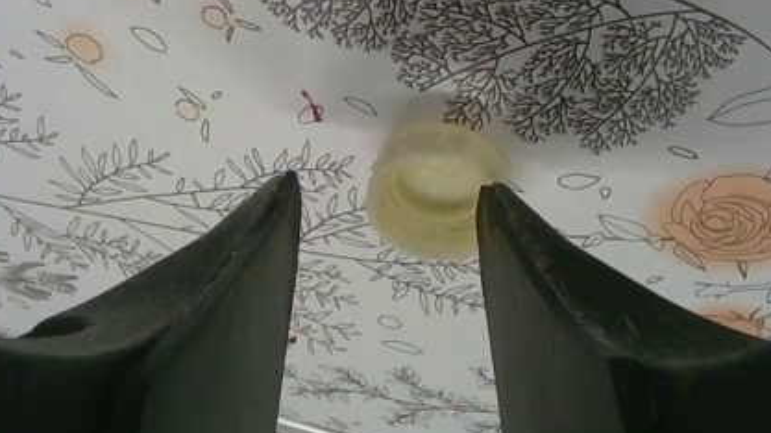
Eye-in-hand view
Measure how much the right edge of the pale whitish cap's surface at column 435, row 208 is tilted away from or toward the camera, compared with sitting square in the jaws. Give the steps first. Normal (right, down, forward): (-0.23, 0.67, -0.71)
Line between the fingertips: (1.00, 0.01, -0.02)
Result: 12° toward
